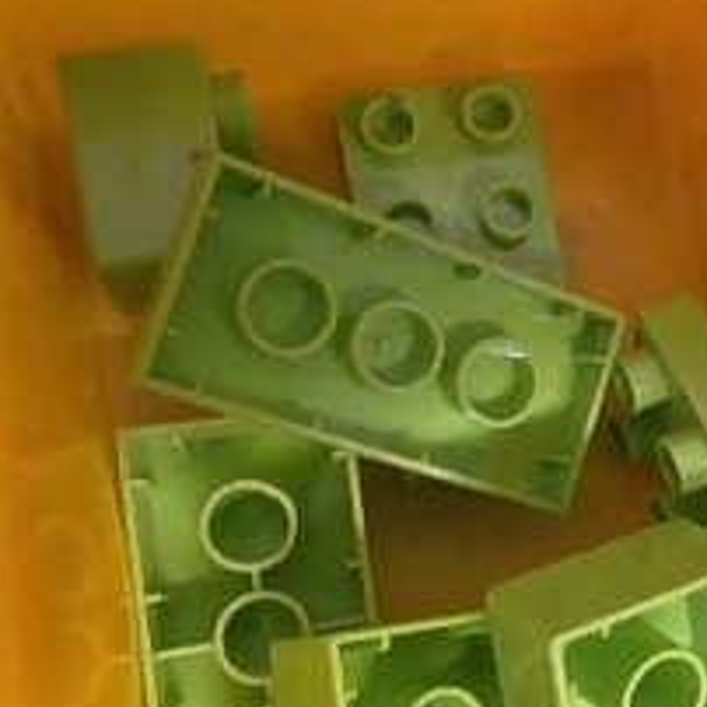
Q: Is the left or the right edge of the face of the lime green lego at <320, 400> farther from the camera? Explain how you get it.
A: Normal (right, down, forward): [0.23, 0.02, -0.97]
Result: Right.
